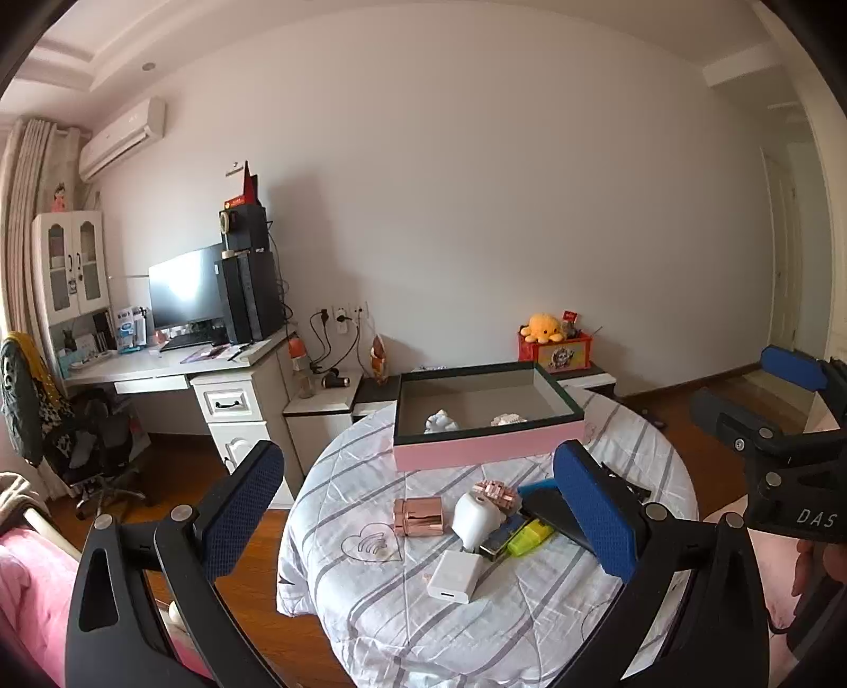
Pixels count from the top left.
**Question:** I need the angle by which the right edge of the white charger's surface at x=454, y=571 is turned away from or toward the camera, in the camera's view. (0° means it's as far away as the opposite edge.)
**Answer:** toward the camera by 4 degrees

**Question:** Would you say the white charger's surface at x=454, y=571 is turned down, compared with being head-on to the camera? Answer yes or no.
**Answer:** no

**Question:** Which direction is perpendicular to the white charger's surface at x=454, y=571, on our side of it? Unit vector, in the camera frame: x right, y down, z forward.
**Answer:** (-0.13, -0.96, -0.26)

